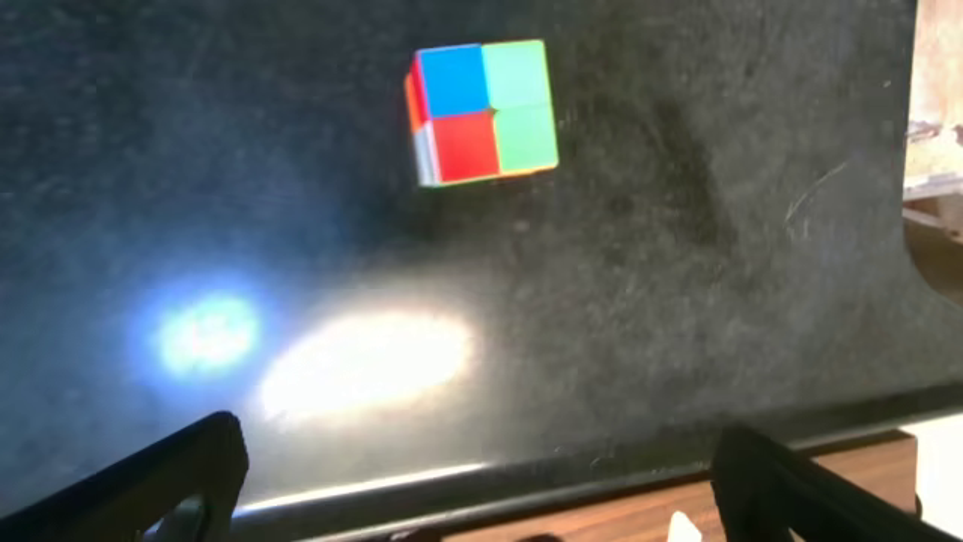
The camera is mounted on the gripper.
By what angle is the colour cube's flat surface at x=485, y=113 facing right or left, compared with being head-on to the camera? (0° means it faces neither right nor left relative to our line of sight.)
Right by 14 degrees

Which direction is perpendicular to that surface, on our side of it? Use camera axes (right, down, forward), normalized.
(0.23, 0.12, -0.97)

